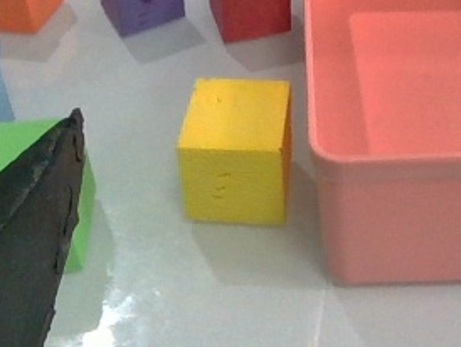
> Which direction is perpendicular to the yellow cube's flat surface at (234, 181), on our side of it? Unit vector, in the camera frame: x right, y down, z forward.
(-0.14, 0.73, -0.67)
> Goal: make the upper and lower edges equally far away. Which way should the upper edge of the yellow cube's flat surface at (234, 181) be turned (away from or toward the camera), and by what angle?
turn it 48 degrees away from the camera
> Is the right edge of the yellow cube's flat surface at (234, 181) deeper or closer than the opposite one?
closer
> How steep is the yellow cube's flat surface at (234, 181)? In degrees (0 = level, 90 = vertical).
90 degrees
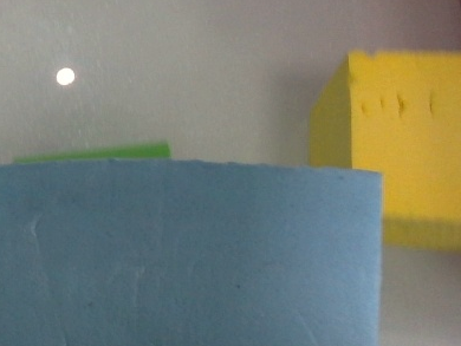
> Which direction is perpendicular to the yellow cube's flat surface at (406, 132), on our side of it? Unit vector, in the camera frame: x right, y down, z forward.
(0.09, -0.25, -0.96)
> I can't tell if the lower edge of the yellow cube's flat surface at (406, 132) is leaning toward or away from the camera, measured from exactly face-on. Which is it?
toward
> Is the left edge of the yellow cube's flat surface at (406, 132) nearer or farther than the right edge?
nearer
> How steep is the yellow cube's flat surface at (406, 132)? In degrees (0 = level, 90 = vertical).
1 degree
